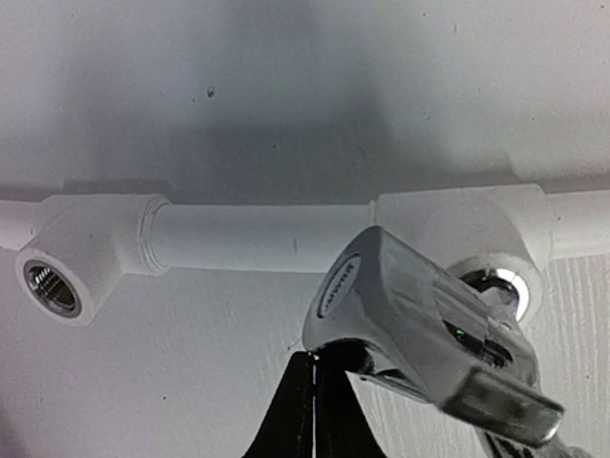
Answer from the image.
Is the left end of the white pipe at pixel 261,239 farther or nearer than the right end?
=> farther
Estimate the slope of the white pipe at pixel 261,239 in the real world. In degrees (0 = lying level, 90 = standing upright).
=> 0°
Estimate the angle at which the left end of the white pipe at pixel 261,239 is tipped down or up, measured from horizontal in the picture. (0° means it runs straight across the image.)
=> 0°
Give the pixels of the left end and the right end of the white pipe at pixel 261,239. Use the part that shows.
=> 150,237 and 372,236
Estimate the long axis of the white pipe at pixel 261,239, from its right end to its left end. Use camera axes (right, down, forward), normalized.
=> (-0.98, 0.02, 0.18)
